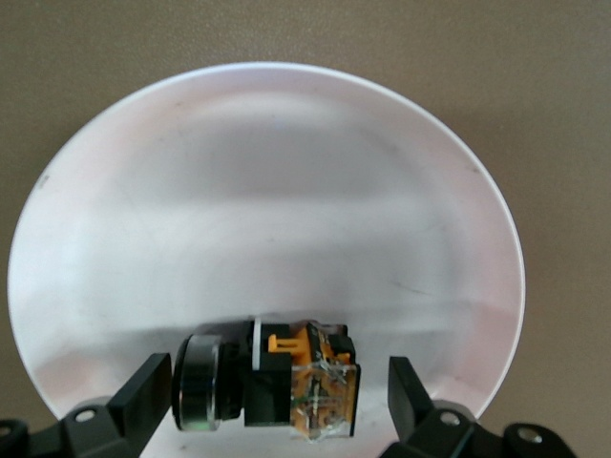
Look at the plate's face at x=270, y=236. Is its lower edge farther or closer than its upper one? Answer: farther
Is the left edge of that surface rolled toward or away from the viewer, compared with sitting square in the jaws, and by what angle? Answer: 2° toward the viewer
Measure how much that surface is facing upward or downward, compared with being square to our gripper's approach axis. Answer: 13° downward
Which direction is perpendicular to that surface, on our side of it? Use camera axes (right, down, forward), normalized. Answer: [0.04, 0.33, -0.94]
